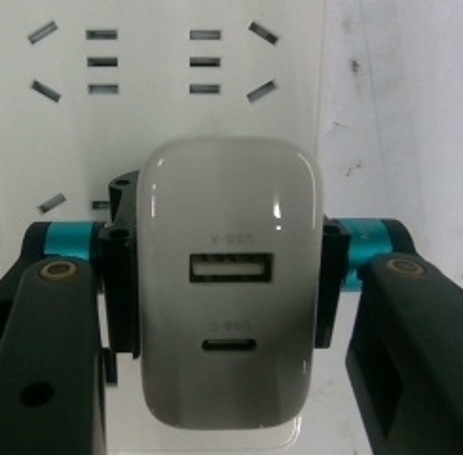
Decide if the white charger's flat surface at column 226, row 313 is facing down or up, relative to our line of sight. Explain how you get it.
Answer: Normal (right, down, forward): [0.10, 0.15, -0.98]
Result: down
